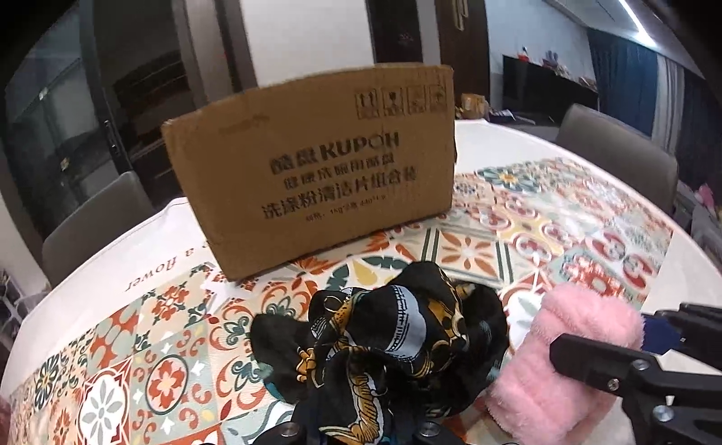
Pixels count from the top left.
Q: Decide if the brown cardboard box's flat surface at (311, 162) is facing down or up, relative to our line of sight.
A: Down
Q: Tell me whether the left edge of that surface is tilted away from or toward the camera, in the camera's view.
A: Toward
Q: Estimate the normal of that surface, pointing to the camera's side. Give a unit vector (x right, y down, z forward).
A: x=0.37, y=0.45, z=-0.81
